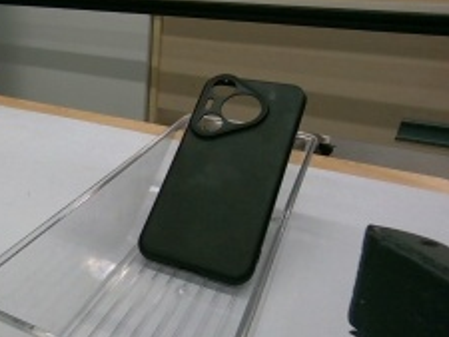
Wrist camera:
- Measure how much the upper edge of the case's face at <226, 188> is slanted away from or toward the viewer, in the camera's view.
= 31 degrees away from the viewer.
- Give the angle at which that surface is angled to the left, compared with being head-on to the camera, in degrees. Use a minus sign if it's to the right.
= 2
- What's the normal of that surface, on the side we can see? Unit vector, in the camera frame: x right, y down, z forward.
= x=-0.03, y=-0.55, z=-0.84
